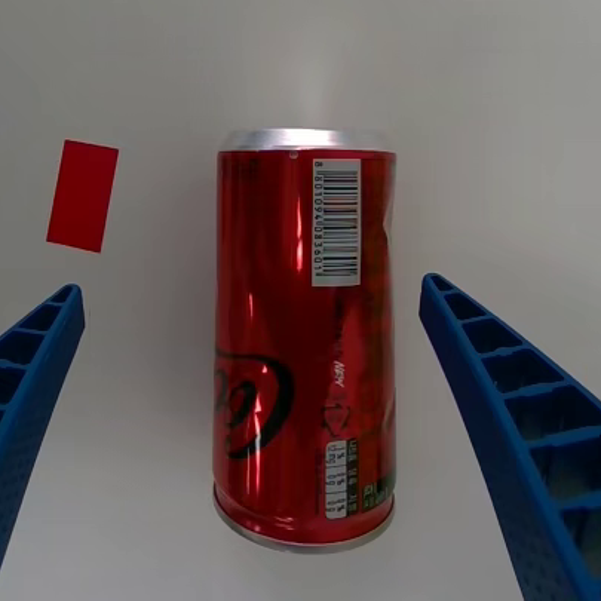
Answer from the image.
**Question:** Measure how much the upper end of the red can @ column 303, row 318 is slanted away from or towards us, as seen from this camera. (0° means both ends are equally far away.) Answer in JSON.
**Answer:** {"direction": "towards", "degrees": 15}

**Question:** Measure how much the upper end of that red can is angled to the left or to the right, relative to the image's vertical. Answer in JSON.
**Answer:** {"direction": "right", "degrees": 3}

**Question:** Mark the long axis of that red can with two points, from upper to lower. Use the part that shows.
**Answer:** column 314, row 130 and column 290, row 546

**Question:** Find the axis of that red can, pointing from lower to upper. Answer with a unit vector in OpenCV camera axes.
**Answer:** [0.07, -0.98, -0.21]

